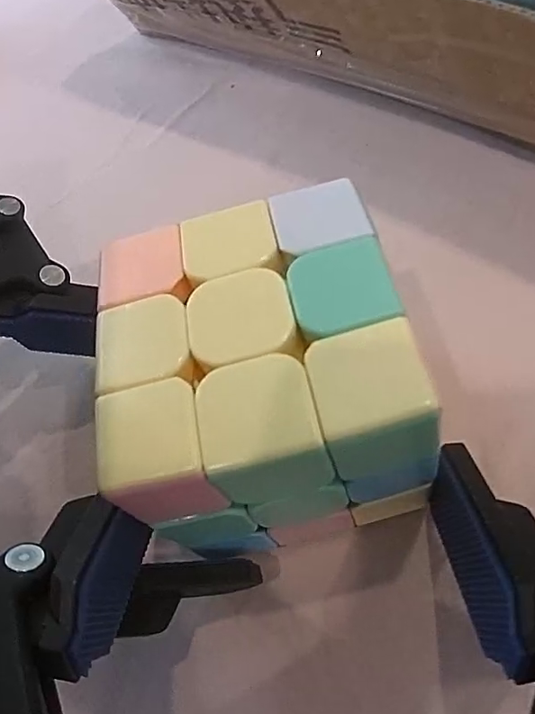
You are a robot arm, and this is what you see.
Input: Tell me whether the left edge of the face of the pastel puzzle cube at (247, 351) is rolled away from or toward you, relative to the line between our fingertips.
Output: away from me
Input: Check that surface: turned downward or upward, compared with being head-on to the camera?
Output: upward
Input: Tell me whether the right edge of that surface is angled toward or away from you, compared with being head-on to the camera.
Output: toward me
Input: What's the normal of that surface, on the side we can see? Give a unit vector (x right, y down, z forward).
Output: x=-0.18, y=-0.51, z=-0.84
